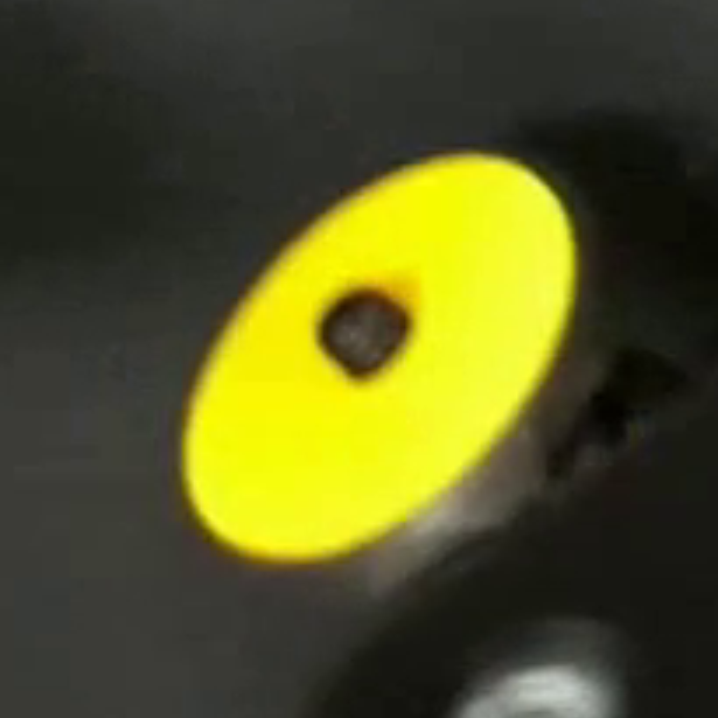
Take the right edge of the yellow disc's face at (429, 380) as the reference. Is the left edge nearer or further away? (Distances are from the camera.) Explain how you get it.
Normal (right, down, forward): [-0.52, -0.46, -0.72]
Result: Further away
